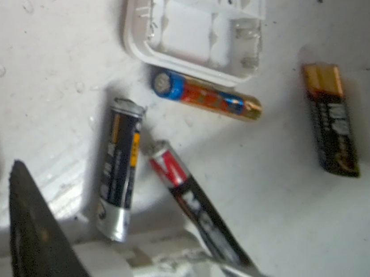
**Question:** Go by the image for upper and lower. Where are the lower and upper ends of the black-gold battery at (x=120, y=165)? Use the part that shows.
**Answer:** (x=110, y=238) and (x=128, y=99)

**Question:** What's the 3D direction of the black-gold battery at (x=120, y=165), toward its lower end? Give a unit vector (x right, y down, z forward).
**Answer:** x=-0.19, y=0.98, z=0.05

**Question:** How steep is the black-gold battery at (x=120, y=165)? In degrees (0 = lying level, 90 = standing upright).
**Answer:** 0°

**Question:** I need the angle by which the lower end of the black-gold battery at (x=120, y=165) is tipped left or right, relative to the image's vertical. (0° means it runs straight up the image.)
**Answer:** left by 7°

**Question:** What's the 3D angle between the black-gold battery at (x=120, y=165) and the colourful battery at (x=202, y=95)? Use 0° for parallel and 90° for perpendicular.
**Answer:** 87°

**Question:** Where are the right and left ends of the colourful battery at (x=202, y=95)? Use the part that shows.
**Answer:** (x=261, y=114) and (x=153, y=78)

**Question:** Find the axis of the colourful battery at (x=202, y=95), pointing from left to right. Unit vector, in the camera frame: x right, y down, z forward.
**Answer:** x=0.68, y=0.15, z=0.72

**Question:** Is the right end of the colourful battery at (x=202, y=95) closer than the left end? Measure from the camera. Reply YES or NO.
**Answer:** NO

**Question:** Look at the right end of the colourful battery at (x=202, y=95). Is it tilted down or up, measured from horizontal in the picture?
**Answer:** down

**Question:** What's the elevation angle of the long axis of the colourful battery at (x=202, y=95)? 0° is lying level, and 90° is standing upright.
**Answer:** 1°

